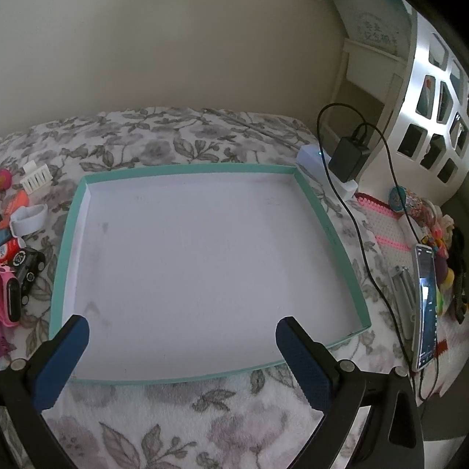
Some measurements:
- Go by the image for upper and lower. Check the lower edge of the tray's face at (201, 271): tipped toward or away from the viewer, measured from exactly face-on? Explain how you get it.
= Normal (right, down, forward): x=0.20, y=-0.59, z=-0.78
Result: Toward
